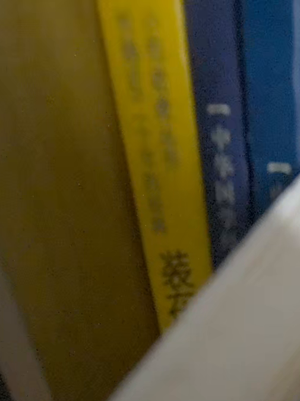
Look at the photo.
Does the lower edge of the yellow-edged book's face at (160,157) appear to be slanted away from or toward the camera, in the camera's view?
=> Away from the camera.
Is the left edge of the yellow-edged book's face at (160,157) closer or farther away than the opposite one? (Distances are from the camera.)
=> Farther away.
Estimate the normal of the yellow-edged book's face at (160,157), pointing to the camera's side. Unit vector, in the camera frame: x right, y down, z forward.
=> x=-0.54, y=0.23, z=-0.81
